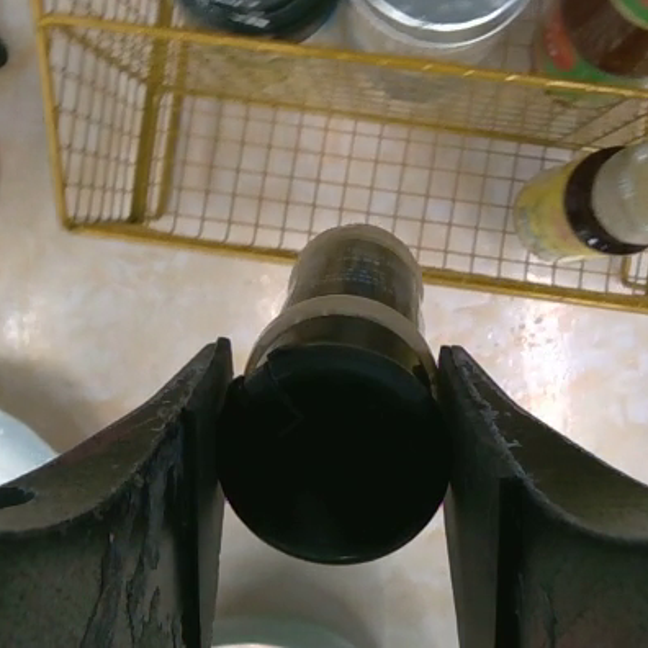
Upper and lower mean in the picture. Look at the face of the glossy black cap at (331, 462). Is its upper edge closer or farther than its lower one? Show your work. Normal (right, down, forward): (-0.07, 0.27, -0.96)
Result: closer
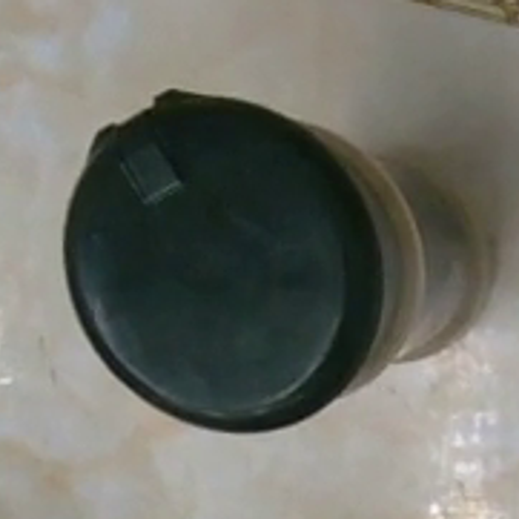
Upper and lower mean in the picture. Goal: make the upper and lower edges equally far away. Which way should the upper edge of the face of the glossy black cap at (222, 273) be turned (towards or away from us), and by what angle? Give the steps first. Normal (right, down, forward): (-0.28, 0.01, -0.96)
Result: turn it 2° away from us
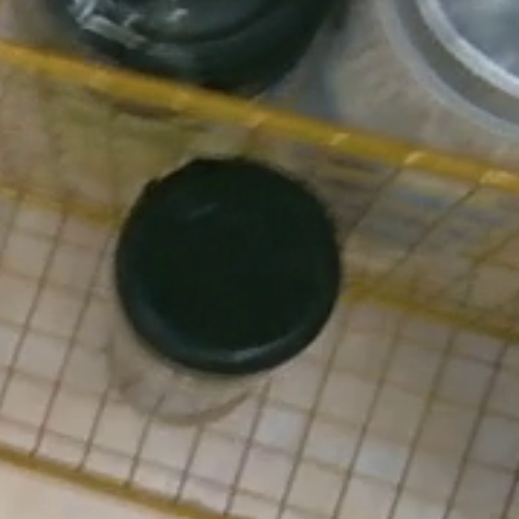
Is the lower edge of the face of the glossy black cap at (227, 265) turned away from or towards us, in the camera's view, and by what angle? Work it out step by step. Normal (right, down, forward): (0.03, -0.12, -0.99)
Result: 6° towards us
